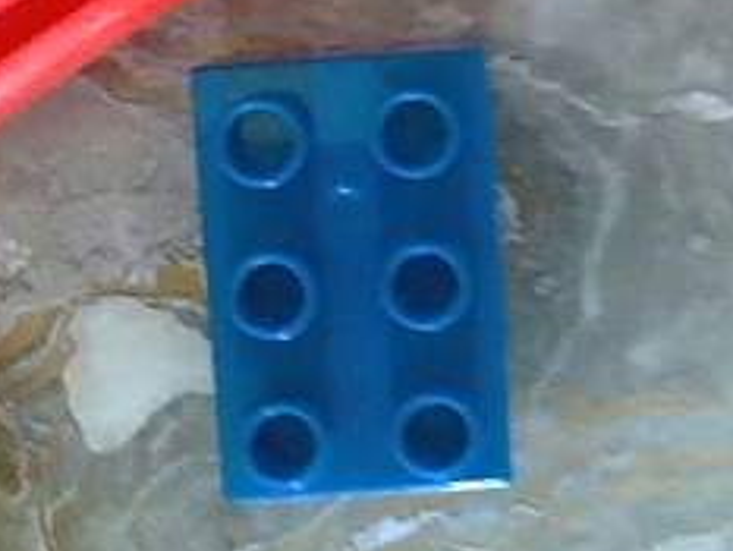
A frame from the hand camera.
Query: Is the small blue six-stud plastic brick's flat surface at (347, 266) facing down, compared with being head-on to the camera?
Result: Yes.
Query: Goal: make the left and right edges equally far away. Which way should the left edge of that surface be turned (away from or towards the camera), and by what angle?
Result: Turn it 4 deg towards the camera.
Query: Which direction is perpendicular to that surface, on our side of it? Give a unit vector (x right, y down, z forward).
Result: (-0.06, 0.24, -0.97)
